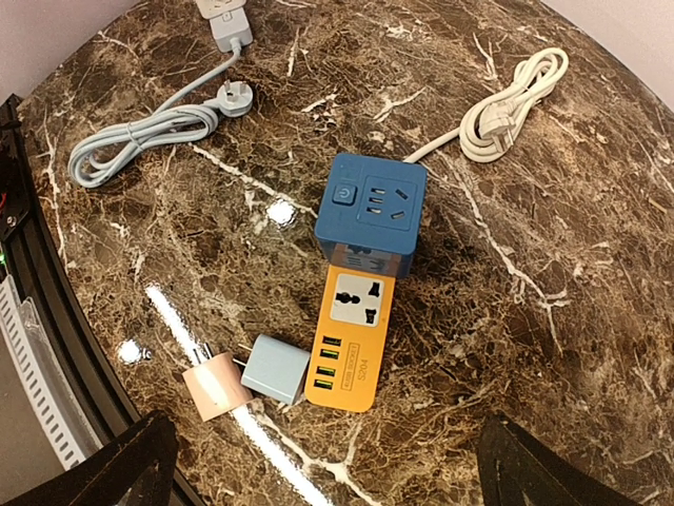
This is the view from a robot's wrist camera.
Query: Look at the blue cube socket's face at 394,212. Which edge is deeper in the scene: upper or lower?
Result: The upper edge
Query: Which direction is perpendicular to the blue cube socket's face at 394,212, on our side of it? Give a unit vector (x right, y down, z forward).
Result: x=-0.12, y=-0.30, z=-0.95
